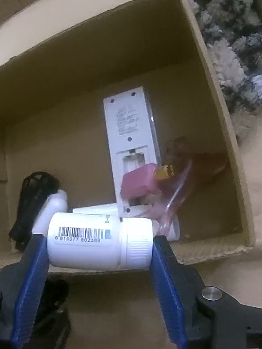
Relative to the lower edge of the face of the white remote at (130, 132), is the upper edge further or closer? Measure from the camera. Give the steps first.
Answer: Normal (right, down, forward): x=-0.37, y=-0.10, z=-0.92
Result: further
